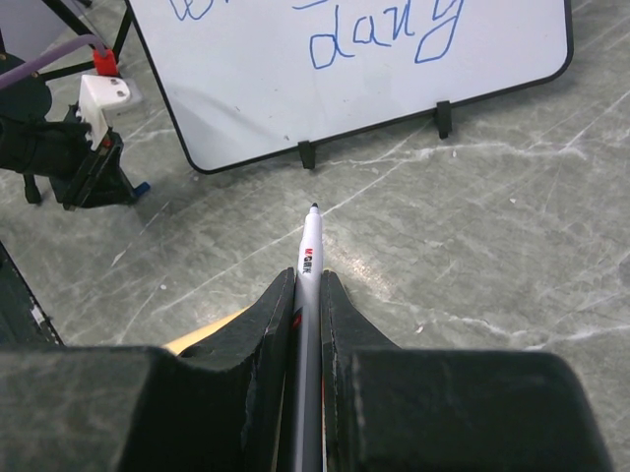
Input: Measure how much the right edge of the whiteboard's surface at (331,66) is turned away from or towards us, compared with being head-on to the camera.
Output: towards by 6 degrees
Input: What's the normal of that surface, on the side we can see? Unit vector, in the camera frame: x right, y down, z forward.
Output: (-0.14, 0.37, -0.92)
